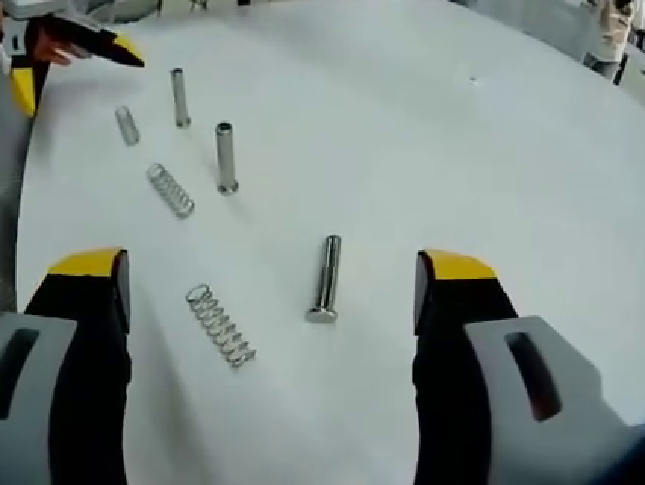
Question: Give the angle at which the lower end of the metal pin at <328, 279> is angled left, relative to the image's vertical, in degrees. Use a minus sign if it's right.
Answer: 7

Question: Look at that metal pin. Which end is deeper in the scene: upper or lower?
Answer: upper

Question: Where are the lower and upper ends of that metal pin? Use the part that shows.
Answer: <322, 323> and <333, 235>

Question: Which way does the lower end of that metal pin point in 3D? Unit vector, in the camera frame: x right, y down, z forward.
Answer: [-0.09, 0.76, -0.64]

